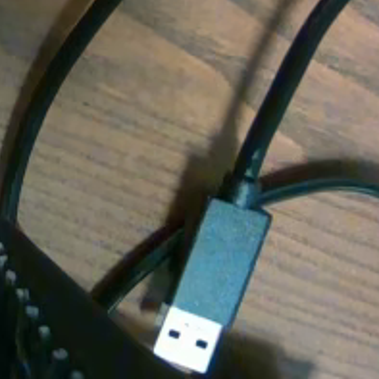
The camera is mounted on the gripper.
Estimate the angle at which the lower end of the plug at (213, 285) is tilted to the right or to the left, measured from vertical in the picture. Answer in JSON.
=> {"direction": "left", "degrees": 21}
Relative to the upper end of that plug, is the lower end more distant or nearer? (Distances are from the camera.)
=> More distant
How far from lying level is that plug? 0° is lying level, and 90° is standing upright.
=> 1 degree
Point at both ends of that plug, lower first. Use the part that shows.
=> (181, 369) and (243, 203)
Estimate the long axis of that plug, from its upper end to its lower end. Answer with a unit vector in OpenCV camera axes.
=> [-0.34, 0.92, 0.19]
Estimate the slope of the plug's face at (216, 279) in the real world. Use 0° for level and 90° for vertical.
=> 7 degrees
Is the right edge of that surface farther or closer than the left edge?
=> Farther
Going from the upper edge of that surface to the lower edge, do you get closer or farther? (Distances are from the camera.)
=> Farther
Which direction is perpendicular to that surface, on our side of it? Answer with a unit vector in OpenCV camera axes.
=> [0.45, 0.32, -0.83]
